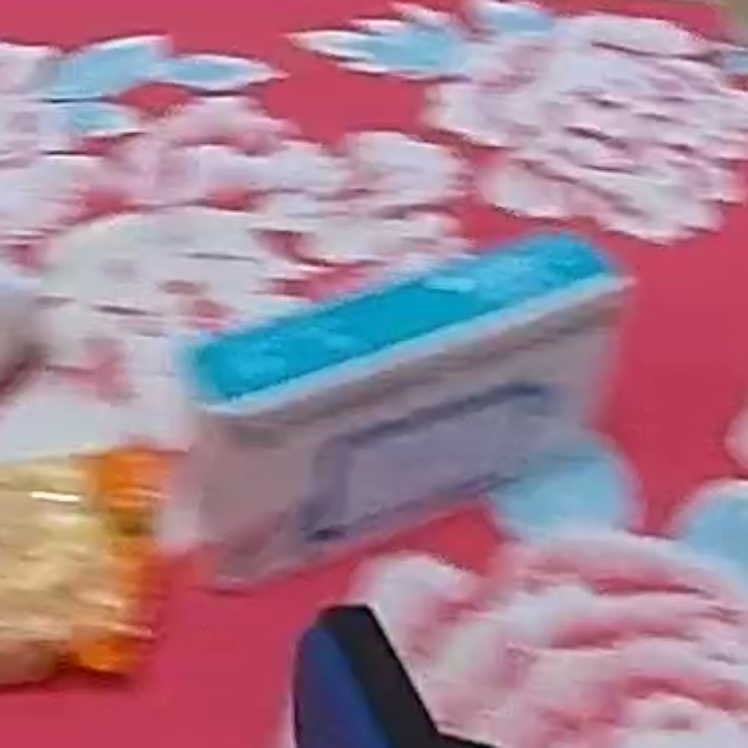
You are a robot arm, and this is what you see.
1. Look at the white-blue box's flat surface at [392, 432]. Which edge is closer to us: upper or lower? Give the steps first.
Normal (right, down, forward): (0.48, 0.60, -0.63)
Result: Upper.
